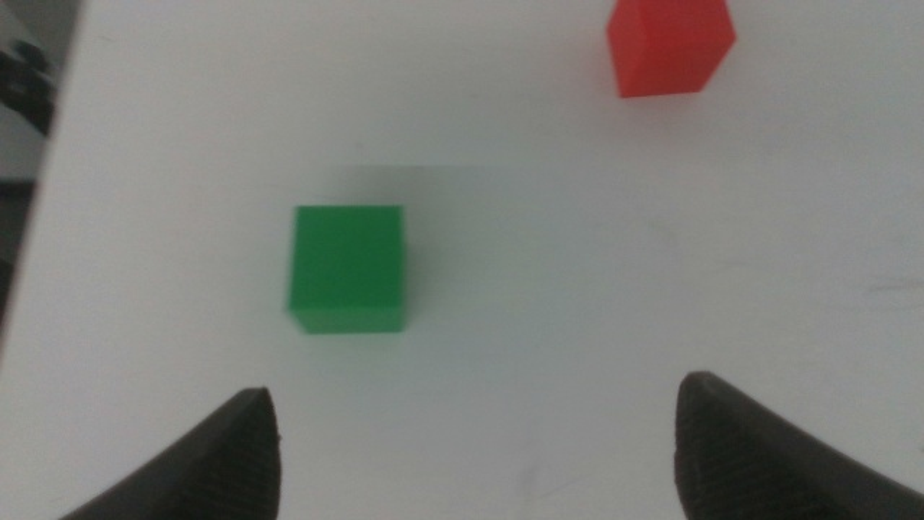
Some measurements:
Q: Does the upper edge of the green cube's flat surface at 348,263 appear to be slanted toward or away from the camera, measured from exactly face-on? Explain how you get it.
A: Normal (right, down, forward): (0.05, -0.30, -0.95)
Result: away from the camera
